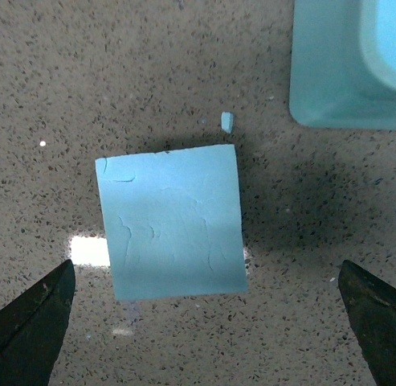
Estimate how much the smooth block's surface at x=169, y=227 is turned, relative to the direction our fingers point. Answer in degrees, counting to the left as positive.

6

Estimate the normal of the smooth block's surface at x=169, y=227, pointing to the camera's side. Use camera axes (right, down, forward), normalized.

x=-0.02, y=0.01, z=-1.00

